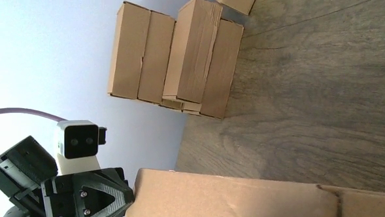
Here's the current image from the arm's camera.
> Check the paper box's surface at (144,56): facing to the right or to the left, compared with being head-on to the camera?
right
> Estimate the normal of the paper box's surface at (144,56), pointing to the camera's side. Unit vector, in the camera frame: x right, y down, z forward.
[0.36, 0.05, -0.93]
